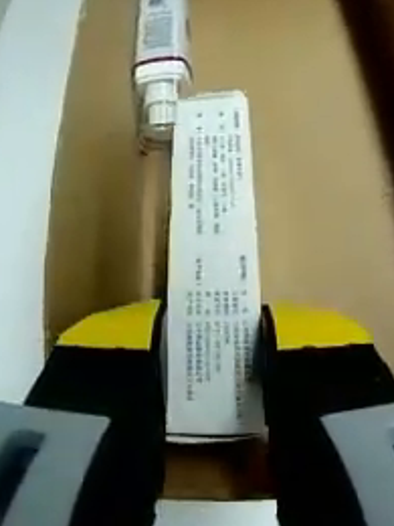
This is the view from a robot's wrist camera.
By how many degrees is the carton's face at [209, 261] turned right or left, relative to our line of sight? 5 deg left
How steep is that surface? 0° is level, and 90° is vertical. 7 deg
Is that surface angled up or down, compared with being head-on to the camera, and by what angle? 18 deg up
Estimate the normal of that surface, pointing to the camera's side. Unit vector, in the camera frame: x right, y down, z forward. x=-0.11, y=-0.31, z=-0.95
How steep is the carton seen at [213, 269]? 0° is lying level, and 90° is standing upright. 6 deg
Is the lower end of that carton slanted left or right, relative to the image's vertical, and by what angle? 0 deg
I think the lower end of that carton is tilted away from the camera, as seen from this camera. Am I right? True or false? false
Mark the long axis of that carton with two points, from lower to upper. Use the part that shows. [213, 444] and [212, 91]
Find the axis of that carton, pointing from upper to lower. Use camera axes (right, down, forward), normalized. x=-0.02, y=0.95, z=-0.31
